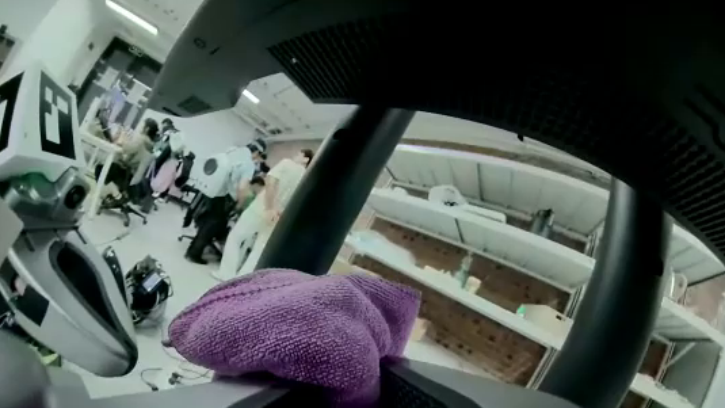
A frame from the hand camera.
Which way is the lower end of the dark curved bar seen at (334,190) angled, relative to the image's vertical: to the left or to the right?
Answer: To the left
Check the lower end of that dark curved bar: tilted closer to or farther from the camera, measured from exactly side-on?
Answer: Closer to the camera
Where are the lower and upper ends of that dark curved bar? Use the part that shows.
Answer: (282,281) and (395,98)
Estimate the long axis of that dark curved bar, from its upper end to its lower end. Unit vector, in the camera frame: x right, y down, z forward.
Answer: x=-0.50, y=0.84, z=-0.22
